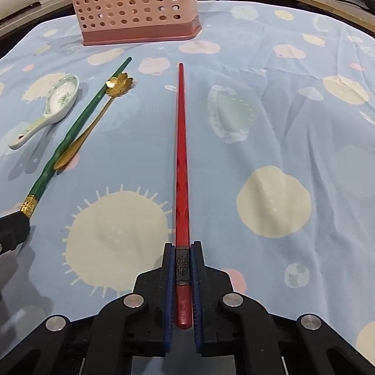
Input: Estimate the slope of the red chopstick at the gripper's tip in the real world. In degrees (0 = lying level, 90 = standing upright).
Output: 3 degrees
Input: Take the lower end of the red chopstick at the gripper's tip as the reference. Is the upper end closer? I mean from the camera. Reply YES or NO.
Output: NO
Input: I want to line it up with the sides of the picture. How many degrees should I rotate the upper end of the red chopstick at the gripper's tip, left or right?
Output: turn it 1 degree right
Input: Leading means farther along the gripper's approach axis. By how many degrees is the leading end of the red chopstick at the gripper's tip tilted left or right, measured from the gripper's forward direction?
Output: 1 degree left
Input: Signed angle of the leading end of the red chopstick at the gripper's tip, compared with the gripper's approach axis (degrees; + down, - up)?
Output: -36
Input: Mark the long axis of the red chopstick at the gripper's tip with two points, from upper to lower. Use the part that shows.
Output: (180, 63) and (183, 329)
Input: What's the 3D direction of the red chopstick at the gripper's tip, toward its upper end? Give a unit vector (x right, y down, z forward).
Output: [-0.02, -0.77, 0.64]
